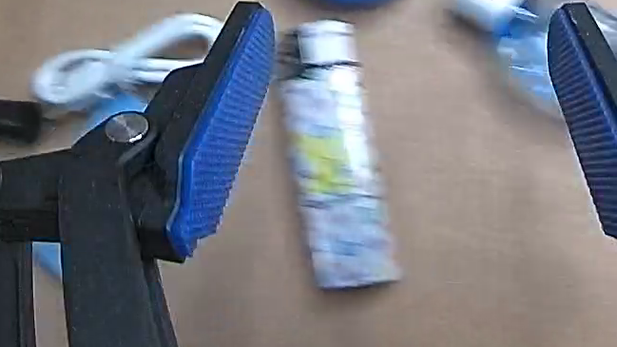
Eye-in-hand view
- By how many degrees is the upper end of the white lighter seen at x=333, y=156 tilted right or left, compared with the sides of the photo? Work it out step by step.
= Ends: upper x=313, y=21; lower x=358, y=288
Result: Left by 10 deg
